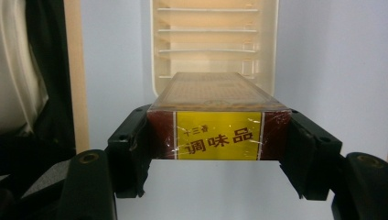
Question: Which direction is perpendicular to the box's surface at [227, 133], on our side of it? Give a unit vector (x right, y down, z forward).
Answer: x=0.00, y=0.30, z=-0.95

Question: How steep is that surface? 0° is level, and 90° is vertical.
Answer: 8°

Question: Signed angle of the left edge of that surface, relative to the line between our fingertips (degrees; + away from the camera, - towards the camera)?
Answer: 0

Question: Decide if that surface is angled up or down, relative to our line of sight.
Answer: Down

